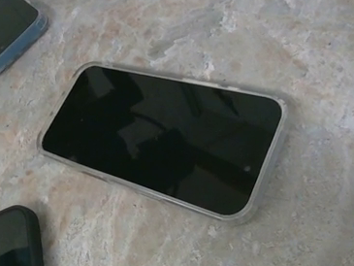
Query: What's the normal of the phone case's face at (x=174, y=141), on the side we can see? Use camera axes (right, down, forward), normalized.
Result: x=-0.34, y=-0.46, z=-0.82
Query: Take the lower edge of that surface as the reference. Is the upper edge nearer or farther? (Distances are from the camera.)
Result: farther
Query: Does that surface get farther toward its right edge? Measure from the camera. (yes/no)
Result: no
